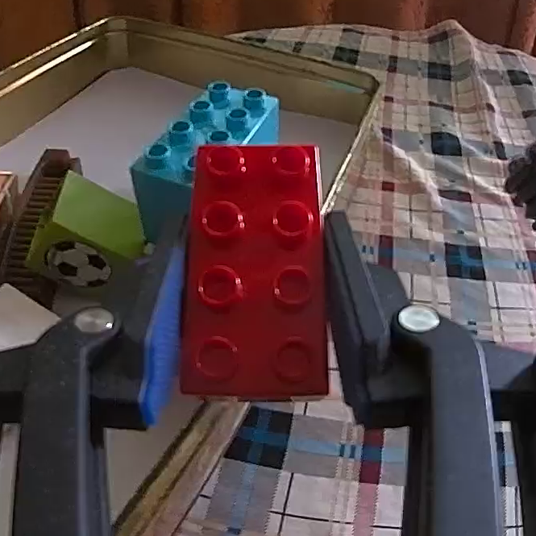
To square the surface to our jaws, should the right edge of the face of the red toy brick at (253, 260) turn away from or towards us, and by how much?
turn it 1° away from us
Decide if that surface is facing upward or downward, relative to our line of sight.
up
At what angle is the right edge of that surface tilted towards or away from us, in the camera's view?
0°
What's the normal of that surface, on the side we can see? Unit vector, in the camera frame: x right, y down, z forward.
(0.02, -0.33, -0.94)
